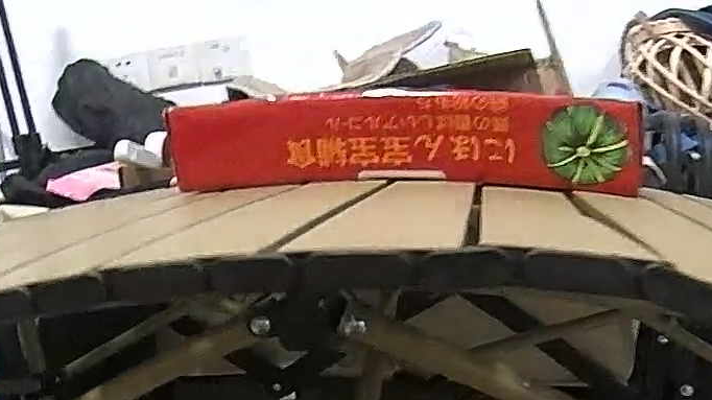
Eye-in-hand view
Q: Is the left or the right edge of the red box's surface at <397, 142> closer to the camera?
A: Right
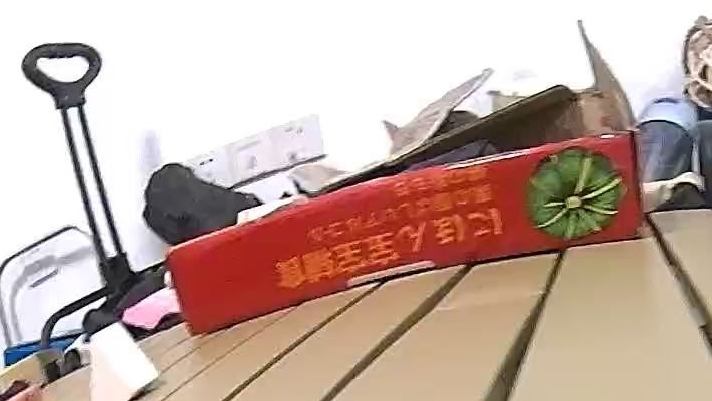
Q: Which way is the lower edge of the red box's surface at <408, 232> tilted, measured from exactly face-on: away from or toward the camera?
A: Away
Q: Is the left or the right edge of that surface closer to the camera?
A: Right
